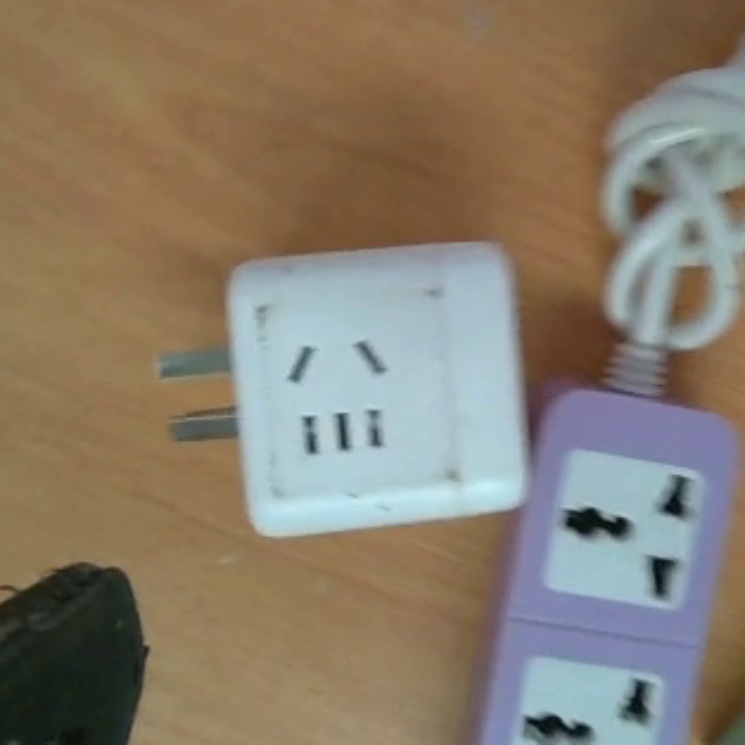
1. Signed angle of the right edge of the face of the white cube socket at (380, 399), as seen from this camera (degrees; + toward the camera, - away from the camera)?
0
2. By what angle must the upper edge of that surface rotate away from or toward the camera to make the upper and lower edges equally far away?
Turn it 4° away from the camera.
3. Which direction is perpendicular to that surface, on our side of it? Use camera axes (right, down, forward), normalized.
(-0.01, 0.05, -1.00)
